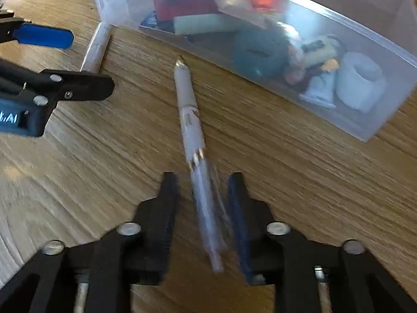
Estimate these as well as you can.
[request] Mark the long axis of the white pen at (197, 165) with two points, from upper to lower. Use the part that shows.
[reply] (177, 57) and (219, 272)
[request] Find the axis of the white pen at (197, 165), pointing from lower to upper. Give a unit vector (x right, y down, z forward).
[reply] [-0.19, -0.87, 0.45]
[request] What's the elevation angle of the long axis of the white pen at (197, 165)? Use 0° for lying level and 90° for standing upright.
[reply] 1°.
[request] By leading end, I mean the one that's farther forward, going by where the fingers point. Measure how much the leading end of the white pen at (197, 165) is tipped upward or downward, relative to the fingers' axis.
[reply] Upward by 39°.
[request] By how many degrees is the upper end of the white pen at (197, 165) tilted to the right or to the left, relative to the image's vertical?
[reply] To the left by 11°.
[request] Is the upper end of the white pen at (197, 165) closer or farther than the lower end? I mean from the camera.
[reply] Farther.
